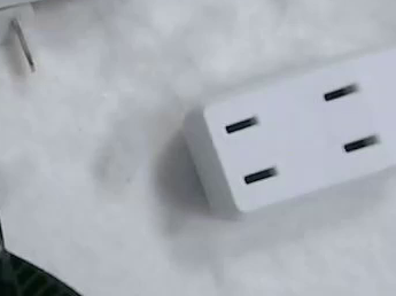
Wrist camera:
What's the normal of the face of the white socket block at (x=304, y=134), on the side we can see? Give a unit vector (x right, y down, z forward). x=0.16, y=-0.21, z=-0.97
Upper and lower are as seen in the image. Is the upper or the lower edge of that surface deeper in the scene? upper
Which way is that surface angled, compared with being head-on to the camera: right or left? right
